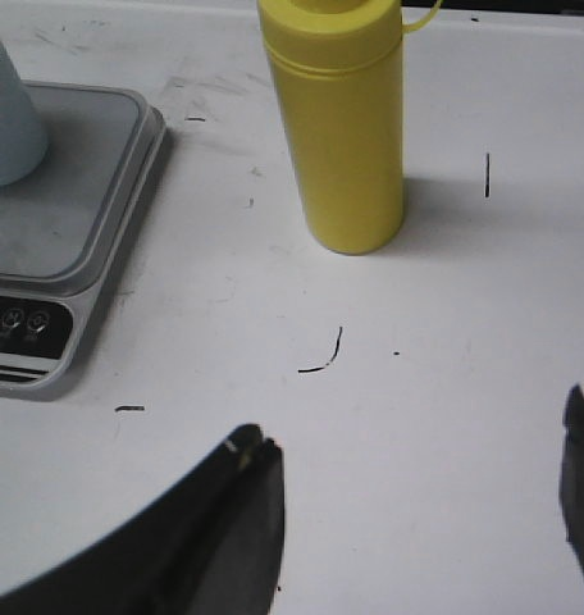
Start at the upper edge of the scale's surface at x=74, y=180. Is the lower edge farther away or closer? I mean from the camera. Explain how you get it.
Normal (right, down, forward): x=-0.13, y=-0.45, z=-0.88
Result: closer
